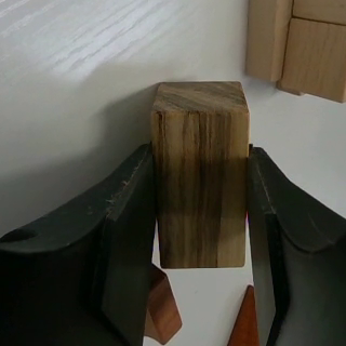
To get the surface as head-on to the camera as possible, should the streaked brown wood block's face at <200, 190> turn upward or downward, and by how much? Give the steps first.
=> Normal (right, down, forward): x=0.02, y=0.48, z=-0.88
Result: Turn it upward by 31 degrees
